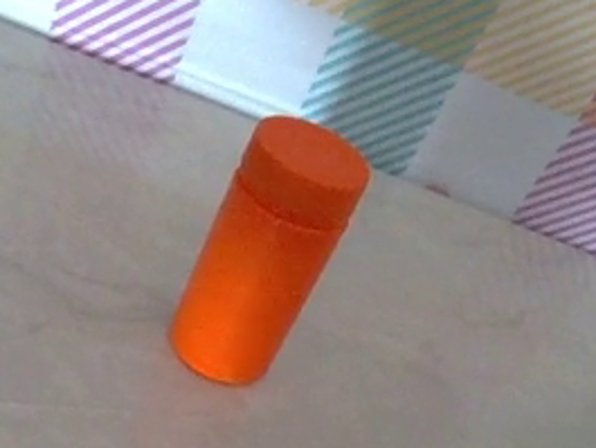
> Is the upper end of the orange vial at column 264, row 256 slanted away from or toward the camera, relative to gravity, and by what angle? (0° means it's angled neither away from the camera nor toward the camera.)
Away from the camera by 2°
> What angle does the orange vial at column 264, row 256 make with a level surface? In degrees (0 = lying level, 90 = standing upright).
88°
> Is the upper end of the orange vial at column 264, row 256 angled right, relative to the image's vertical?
Yes
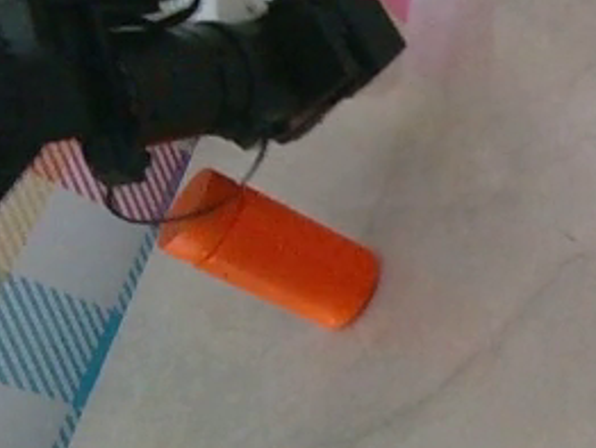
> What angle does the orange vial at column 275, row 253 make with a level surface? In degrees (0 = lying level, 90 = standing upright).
87°
